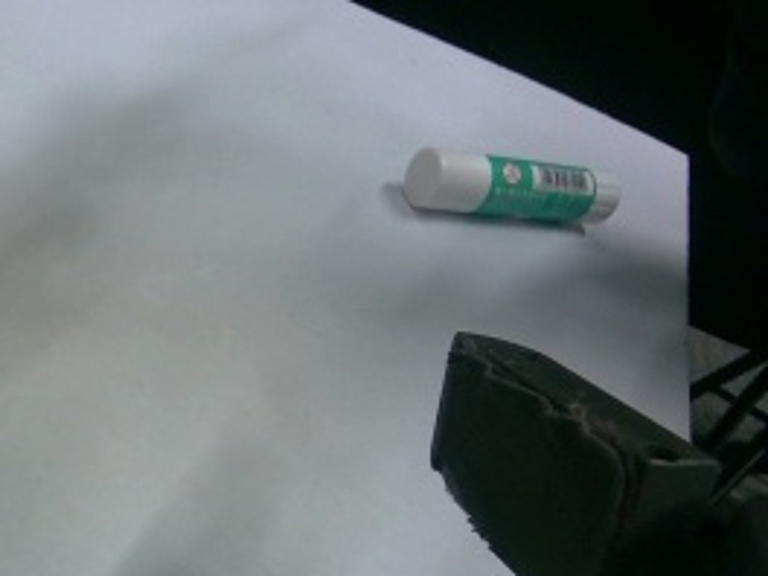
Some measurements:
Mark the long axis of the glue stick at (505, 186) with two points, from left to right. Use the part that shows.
(406, 174) and (618, 200)

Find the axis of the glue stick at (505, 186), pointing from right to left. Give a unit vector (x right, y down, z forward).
x=-0.85, y=-0.08, z=-0.52

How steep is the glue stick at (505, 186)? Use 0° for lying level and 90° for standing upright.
1 deg

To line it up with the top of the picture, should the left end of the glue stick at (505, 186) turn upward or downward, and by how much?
turn it 7 deg down

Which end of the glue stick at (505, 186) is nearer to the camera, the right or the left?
left

